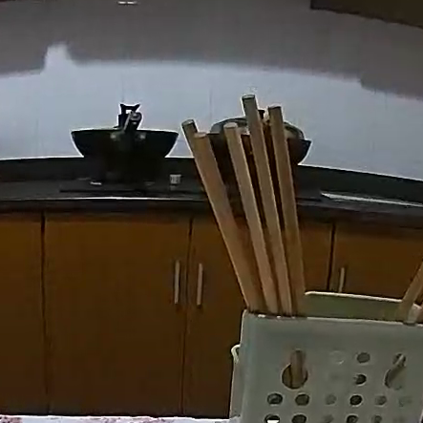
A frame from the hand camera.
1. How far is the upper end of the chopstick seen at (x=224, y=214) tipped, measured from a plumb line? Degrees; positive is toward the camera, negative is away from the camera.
22
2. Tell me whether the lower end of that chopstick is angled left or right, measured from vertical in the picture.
right
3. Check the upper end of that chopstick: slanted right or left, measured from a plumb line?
left
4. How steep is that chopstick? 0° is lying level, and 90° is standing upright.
61 degrees
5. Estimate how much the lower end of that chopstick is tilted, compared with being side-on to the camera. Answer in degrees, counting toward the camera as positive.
-26
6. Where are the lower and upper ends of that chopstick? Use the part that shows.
(x=256, y=310) and (x=190, y=120)
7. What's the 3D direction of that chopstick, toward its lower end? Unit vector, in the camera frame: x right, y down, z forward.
x=0.30, y=0.86, z=0.41
